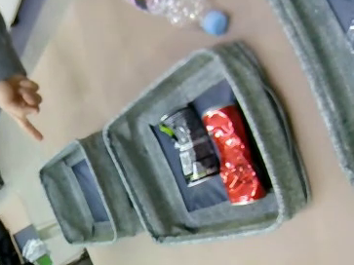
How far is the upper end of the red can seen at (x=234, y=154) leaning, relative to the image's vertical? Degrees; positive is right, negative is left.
-17
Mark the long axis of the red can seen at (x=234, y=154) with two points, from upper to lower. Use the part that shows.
(x=218, y=106) and (x=247, y=203)
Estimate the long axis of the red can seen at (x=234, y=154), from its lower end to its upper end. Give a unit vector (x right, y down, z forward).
[-0.32, -0.95, 0.01]
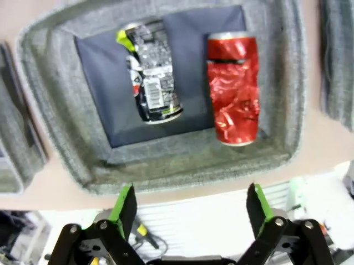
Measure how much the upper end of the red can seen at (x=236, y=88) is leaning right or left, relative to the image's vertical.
4 degrees left
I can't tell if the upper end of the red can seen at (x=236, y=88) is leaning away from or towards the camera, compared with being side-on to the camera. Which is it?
towards
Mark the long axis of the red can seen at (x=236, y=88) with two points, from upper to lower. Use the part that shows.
(x=230, y=32) and (x=238, y=145)
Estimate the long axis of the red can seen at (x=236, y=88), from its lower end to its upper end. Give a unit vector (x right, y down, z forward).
[-0.15, -0.90, -0.41]
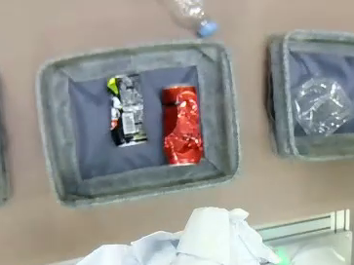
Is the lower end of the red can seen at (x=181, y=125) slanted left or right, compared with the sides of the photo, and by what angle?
6 degrees right
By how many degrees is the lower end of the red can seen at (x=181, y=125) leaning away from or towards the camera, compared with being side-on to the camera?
1 degree away
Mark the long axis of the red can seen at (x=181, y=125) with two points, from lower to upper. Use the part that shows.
(x=185, y=165) and (x=177, y=85)
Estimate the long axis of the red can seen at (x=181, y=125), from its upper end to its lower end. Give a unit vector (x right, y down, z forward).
[0.10, 0.99, 0.03]
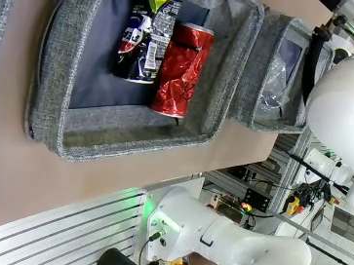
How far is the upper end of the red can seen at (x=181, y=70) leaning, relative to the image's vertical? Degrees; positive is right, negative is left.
19
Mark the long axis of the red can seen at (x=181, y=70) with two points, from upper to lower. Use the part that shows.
(x=197, y=26) and (x=167, y=115)
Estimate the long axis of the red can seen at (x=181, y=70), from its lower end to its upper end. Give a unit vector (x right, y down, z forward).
[0.26, -0.95, -0.18]
